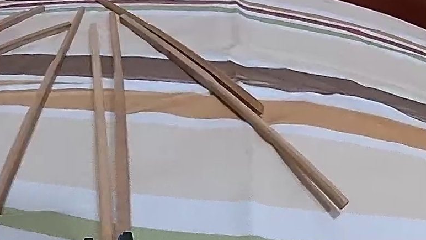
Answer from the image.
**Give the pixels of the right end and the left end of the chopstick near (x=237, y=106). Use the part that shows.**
(x=342, y=209) and (x=120, y=16)

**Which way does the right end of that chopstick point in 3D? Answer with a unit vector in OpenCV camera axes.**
x=0.60, y=0.56, z=-0.57

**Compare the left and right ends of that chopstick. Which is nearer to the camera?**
the right end

